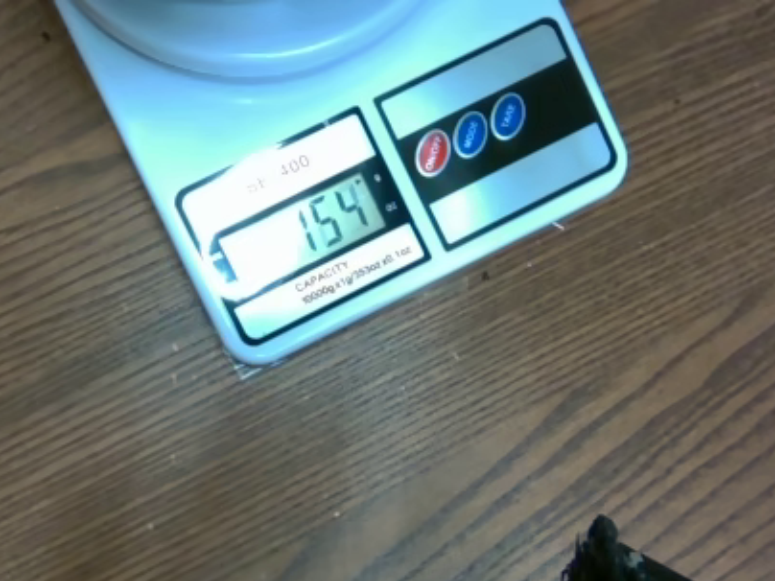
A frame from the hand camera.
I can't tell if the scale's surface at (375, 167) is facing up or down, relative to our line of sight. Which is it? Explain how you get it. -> Normal (right, down, forward): (0.21, -0.09, -0.97)
Result: Up
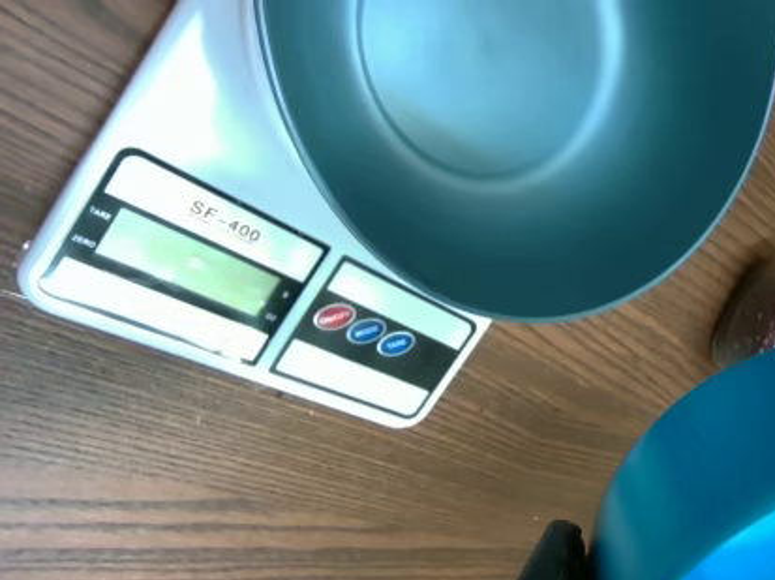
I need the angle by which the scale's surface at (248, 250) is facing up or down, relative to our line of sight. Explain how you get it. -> Normal (right, down, forward): (0.24, 0.36, -0.90)
Result: Down by 18 degrees
